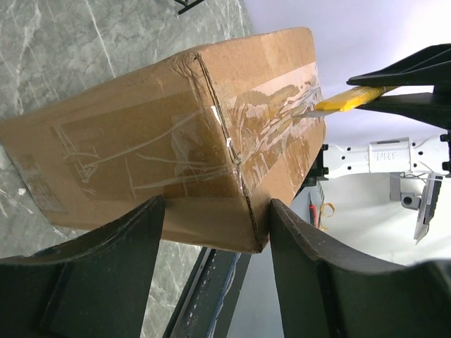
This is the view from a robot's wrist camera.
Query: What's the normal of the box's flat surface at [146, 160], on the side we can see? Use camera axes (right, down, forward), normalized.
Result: [-0.47, 0.47, -0.75]
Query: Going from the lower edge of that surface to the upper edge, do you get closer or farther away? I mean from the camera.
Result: Closer.
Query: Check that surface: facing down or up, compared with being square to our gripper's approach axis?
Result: Up.
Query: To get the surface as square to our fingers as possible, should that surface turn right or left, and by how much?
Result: Turn it 28° right.
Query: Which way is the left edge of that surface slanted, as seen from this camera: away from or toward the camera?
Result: Away.
